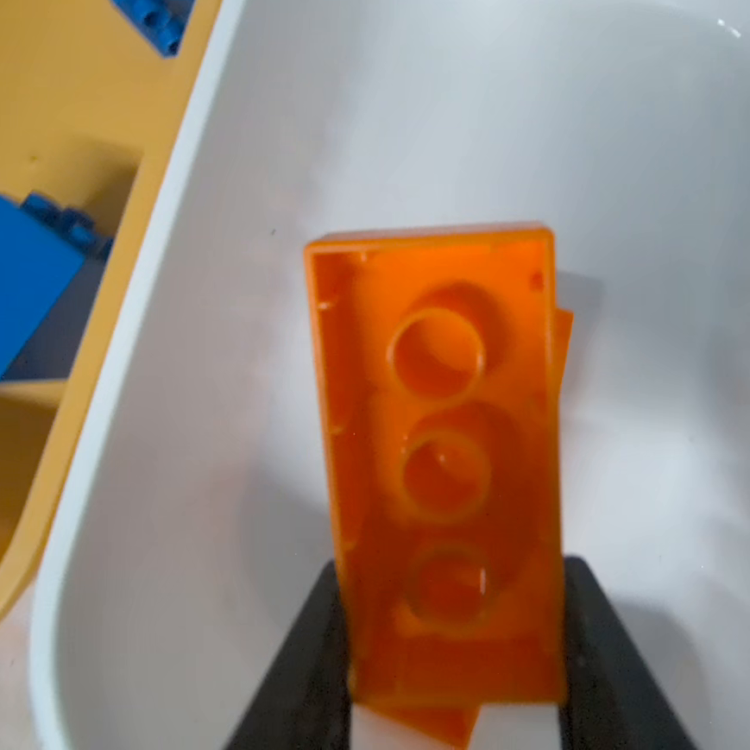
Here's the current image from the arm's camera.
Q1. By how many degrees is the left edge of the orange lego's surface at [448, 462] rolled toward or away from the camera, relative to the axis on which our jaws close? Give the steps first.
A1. Normal (right, down, forward): x=-0.15, y=0.27, z=-0.95
Line between the fingertips: x=0.99, y=0.01, z=-0.11
Result: Away from the camera by 3°

